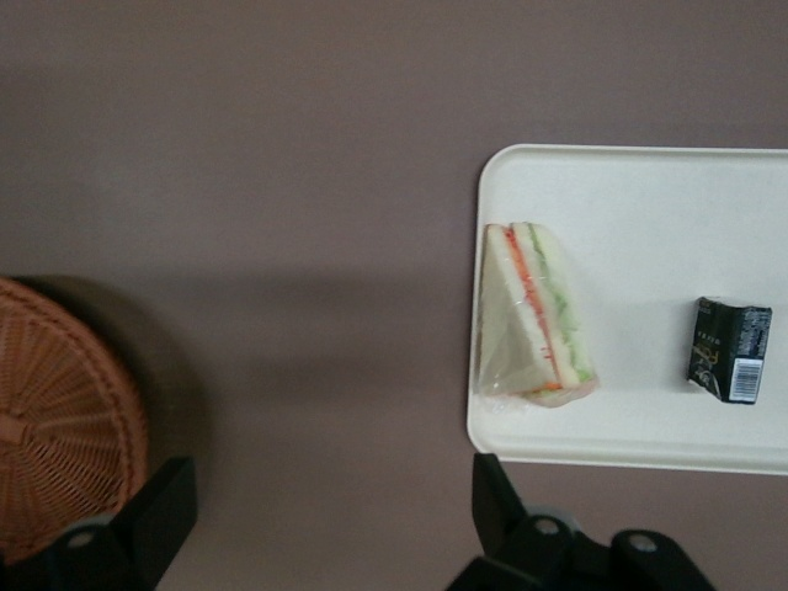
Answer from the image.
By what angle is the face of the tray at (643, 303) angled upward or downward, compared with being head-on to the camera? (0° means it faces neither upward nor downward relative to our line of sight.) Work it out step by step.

Normal (right, down, forward): [-0.08, 0.13, -0.99]
Result: down by 9 deg

